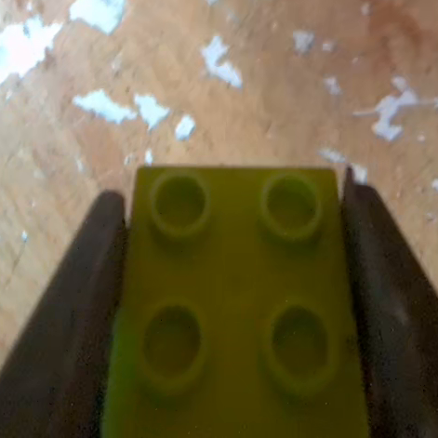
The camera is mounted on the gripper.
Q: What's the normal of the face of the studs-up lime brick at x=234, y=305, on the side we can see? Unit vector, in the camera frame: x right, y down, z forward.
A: (-0.04, -0.34, -0.94)
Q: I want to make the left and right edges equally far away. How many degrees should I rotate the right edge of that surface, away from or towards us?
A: turn it away from us by 1°
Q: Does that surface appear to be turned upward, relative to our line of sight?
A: yes
